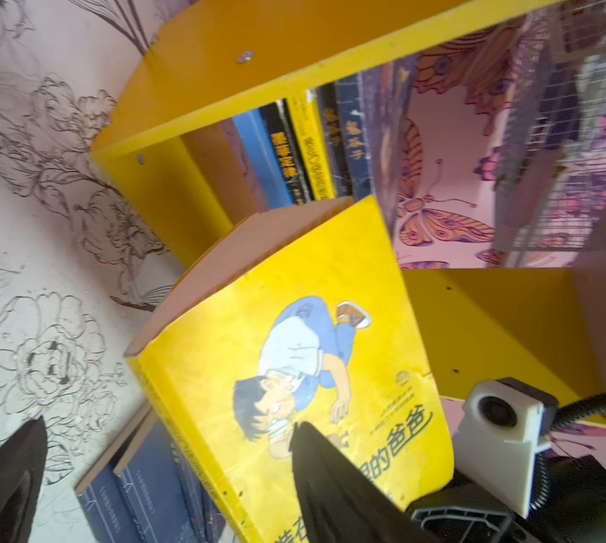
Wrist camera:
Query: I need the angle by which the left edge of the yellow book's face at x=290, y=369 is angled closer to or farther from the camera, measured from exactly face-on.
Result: Closer by 42 degrees
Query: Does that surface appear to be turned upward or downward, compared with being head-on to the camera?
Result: Down
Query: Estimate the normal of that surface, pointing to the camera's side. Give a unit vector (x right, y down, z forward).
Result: (0.67, 0.13, -0.73)
